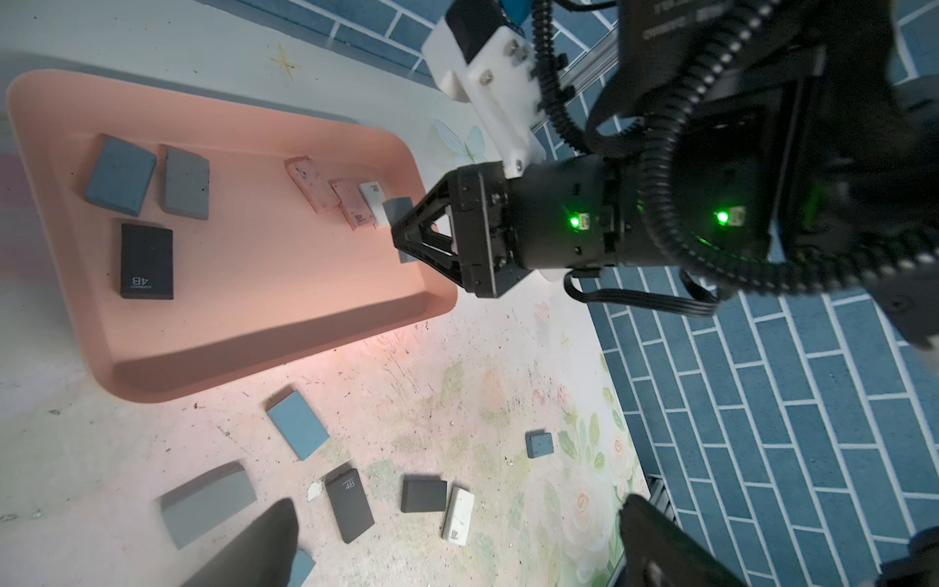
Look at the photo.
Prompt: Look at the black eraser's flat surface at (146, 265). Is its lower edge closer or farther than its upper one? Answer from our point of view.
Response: closer

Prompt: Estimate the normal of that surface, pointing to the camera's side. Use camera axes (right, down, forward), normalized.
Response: [0.69, -0.29, -0.66]

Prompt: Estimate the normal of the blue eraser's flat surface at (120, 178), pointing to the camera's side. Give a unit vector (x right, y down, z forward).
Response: [0.66, -0.32, -0.68]

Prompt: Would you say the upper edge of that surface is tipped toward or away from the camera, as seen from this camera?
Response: away

